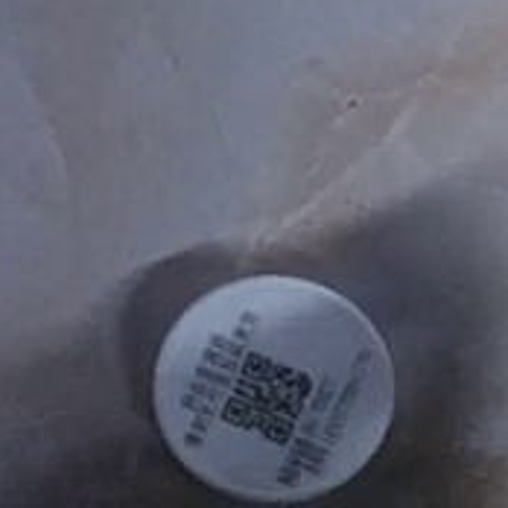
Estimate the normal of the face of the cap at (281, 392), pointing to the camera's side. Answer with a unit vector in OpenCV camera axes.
(0.08, -0.10, -0.99)
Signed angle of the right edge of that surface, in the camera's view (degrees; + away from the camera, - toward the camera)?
6
